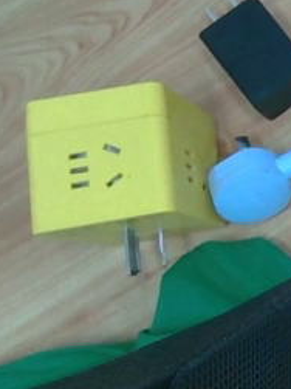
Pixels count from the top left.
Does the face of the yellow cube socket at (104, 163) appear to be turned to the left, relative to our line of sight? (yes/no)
Yes.
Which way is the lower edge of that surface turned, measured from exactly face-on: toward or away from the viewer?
Toward the viewer.
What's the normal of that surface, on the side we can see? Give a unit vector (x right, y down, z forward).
[-0.45, -0.15, -0.88]
